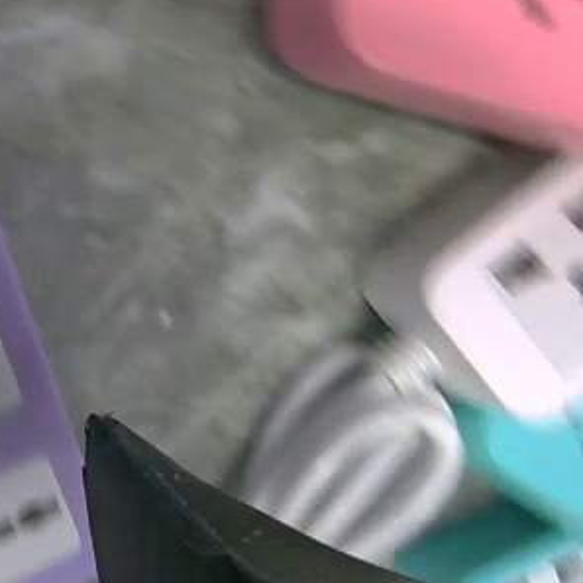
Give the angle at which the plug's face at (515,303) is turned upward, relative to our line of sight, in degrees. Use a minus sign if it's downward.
-10
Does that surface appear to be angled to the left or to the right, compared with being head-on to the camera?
Right.
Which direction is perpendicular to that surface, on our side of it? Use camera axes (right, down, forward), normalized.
x=0.35, y=0.13, z=-0.93
